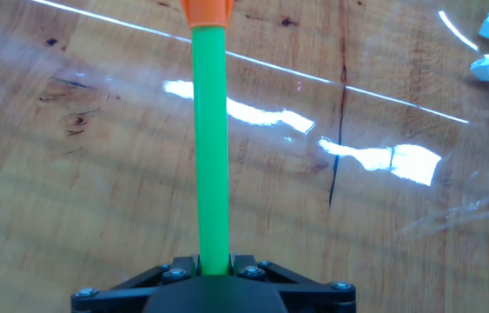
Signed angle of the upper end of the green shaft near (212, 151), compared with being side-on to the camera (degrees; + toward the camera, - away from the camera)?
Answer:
6
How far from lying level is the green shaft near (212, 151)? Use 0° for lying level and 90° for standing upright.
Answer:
27 degrees
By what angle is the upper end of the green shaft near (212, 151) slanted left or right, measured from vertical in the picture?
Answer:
2 degrees left
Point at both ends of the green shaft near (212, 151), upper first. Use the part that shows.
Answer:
(208, 27) and (216, 274)
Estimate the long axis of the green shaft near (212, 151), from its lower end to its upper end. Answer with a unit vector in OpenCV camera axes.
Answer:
x=-0.02, y=-0.99, z=-0.10
